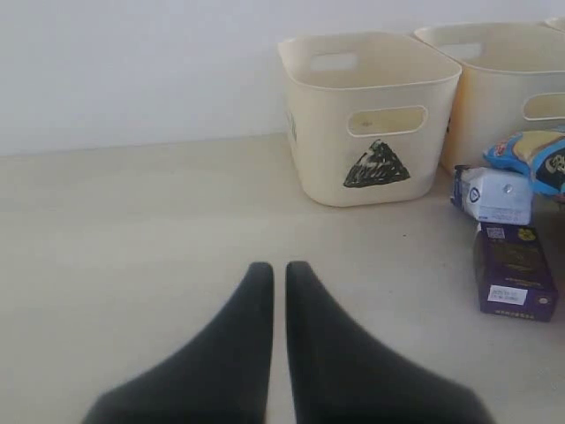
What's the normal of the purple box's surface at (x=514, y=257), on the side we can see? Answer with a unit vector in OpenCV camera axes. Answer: [-0.04, -0.83, -0.56]
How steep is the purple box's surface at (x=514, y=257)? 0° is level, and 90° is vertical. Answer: 1 degree.
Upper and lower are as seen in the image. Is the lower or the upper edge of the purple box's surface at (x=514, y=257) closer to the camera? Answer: Lower.
